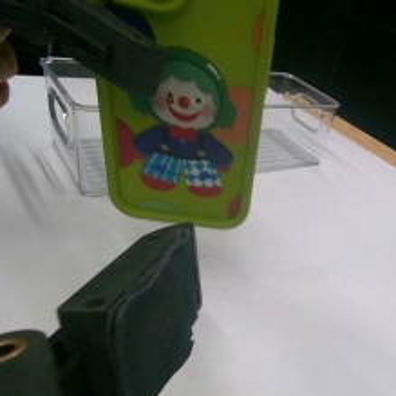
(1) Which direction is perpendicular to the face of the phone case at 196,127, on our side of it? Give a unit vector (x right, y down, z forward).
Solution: (-0.18, 0.54, -0.82)
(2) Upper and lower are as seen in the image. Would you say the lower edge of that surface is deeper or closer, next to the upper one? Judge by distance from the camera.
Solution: Deeper
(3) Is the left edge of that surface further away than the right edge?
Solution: Yes
